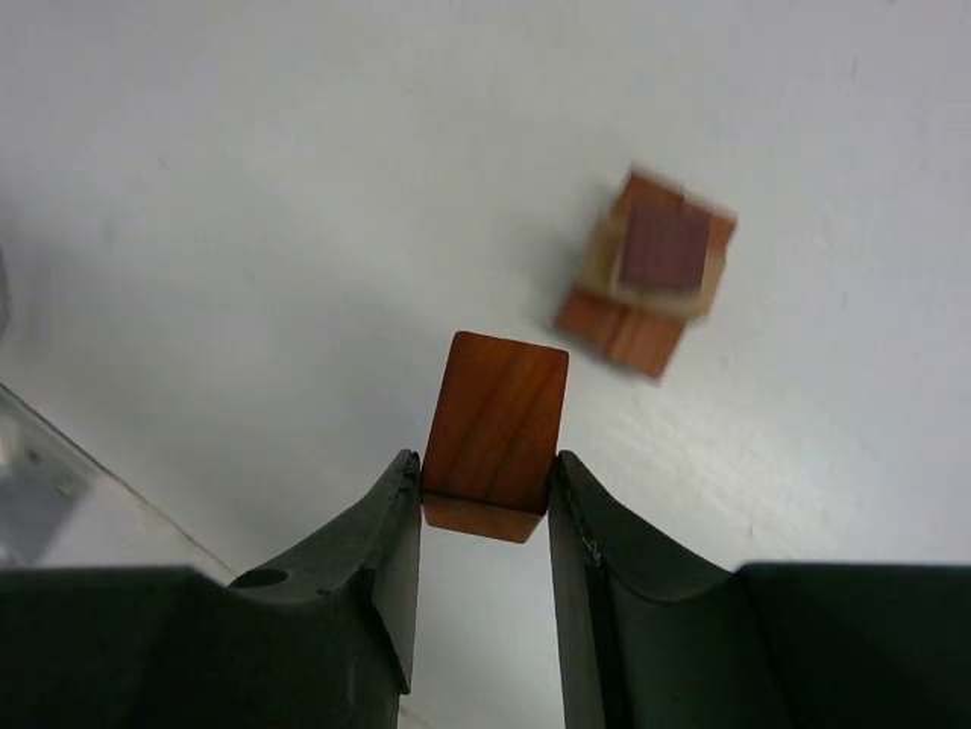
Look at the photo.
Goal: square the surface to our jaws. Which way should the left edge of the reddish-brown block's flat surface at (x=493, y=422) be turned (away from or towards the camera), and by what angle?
turn it 3° away from the camera
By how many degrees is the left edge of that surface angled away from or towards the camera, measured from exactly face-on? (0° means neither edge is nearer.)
4° towards
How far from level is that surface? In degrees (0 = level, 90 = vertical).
21°
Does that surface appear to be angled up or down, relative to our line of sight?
up
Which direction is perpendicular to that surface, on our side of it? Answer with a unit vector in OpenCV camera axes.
[0.05, -0.37, -0.93]
